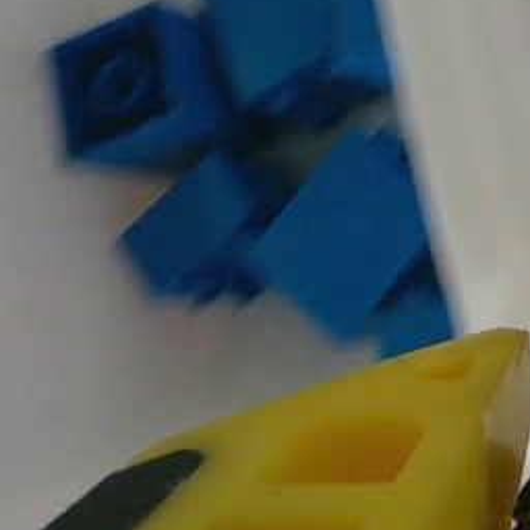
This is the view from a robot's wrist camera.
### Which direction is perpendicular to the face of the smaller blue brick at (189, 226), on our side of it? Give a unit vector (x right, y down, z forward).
(-0.57, 0.02, -0.82)

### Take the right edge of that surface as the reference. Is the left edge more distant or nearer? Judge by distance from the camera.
more distant

